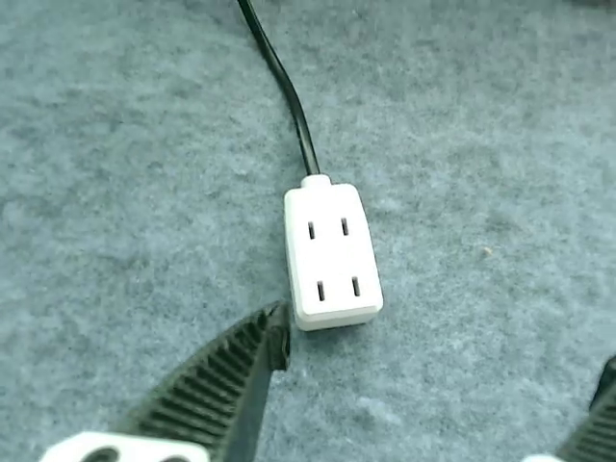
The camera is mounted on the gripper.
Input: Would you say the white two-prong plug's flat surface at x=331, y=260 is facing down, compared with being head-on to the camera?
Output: No.
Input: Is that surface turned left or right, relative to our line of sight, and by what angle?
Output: 5 deg right.
